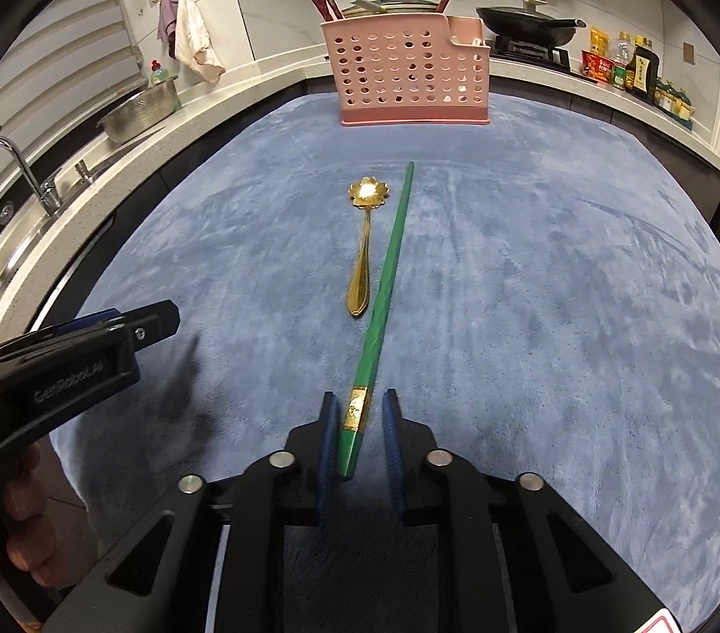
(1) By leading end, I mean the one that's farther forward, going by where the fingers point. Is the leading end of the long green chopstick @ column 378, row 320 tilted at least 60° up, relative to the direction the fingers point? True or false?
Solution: False.
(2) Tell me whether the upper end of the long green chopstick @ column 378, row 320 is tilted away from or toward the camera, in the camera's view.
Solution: Away from the camera.
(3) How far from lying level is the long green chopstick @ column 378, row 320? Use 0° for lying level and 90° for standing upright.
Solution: 1°.
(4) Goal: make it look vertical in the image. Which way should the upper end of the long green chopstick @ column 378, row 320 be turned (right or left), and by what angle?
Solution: Turn it left by 12°.
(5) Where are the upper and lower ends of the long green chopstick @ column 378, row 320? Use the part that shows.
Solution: column 411, row 162 and column 341, row 479
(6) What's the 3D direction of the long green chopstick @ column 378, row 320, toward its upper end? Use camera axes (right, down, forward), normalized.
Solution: (0.21, -0.81, 0.55)
